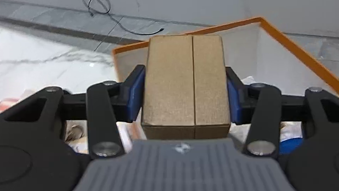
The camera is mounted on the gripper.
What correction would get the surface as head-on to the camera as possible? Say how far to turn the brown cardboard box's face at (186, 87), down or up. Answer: turn it down by 26 degrees
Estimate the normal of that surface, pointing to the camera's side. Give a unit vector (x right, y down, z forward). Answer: x=-0.04, y=-0.41, z=-0.91
